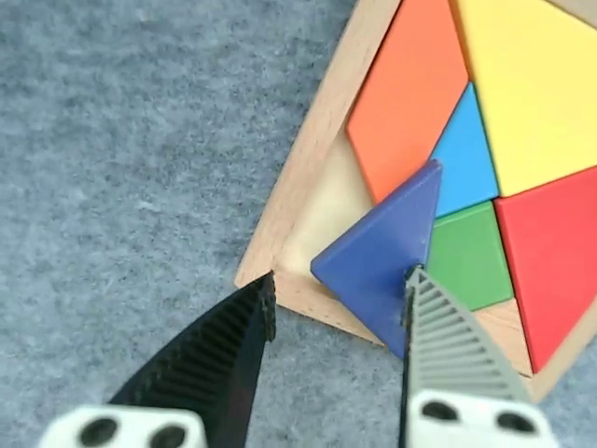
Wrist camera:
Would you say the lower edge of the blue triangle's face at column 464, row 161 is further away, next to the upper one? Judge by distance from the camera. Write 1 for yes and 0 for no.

1

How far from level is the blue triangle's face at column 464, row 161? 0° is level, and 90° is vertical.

1 degree

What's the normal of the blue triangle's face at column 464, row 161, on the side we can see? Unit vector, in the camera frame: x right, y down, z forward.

(0.01, 0.30, -0.95)

